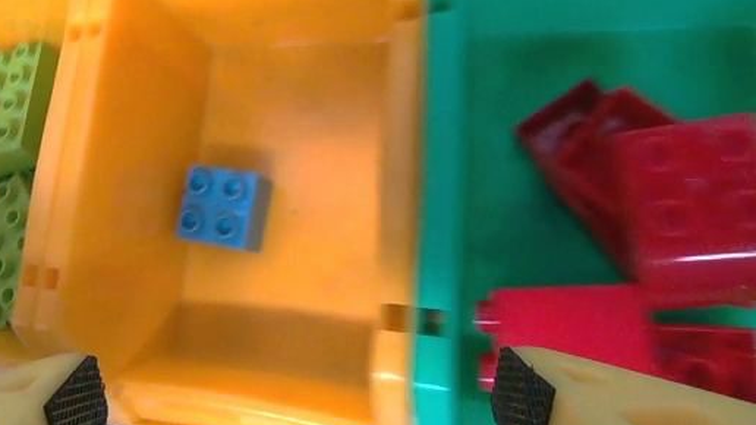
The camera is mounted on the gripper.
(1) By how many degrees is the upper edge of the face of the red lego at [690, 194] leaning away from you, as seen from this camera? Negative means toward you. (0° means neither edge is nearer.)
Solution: 4
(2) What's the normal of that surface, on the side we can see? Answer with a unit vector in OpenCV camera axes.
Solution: (-0.29, -0.03, -0.96)
